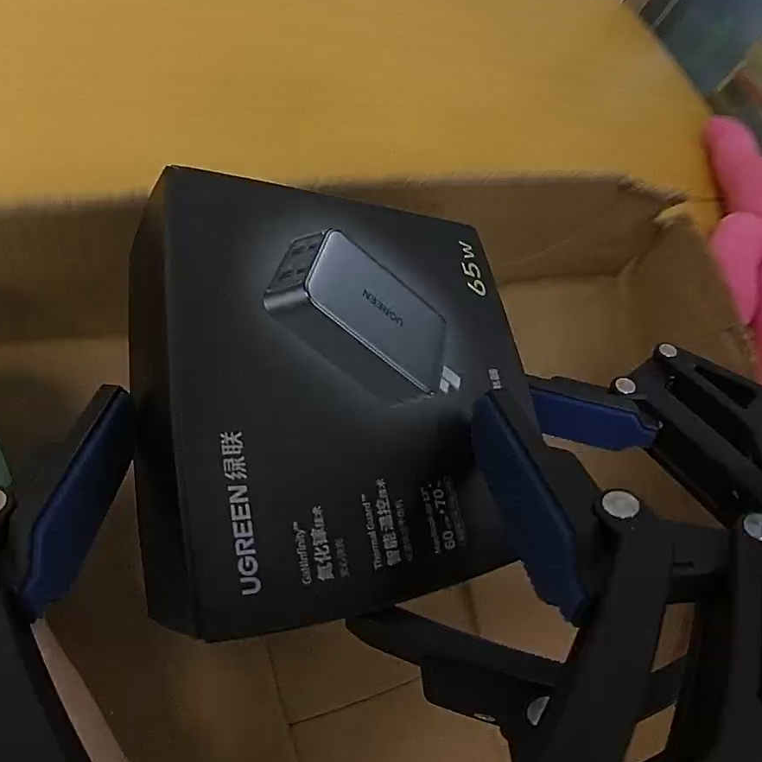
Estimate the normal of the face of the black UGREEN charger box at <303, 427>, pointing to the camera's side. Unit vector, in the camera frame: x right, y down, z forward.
x=0.54, y=-0.26, z=-0.80
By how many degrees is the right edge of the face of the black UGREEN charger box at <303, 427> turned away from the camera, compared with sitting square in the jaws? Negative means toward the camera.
24
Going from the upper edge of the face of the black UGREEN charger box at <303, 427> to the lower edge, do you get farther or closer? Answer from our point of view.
closer
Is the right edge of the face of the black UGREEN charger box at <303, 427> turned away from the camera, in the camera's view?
yes
